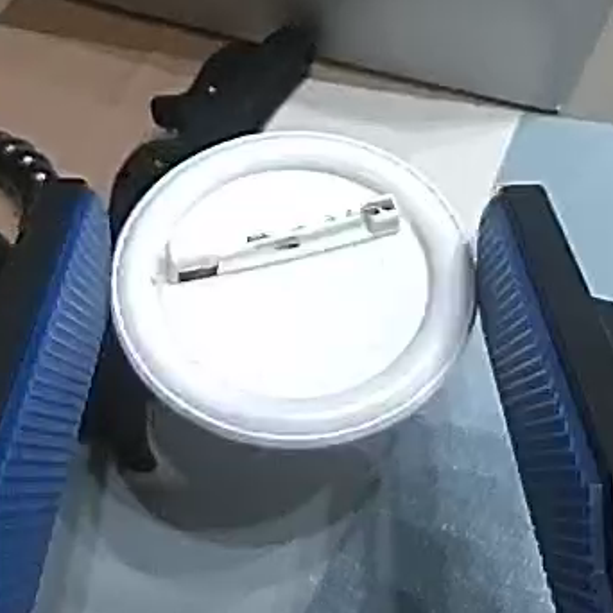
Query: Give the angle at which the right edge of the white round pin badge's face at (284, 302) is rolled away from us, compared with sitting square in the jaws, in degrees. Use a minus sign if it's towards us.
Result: 1
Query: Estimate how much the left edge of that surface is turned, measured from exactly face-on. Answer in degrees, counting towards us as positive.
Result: 1
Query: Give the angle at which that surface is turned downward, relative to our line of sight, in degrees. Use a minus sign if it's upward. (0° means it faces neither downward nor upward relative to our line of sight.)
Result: -26
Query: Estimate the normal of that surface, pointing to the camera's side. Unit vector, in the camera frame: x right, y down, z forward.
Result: x=0.03, y=-0.43, z=-0.90
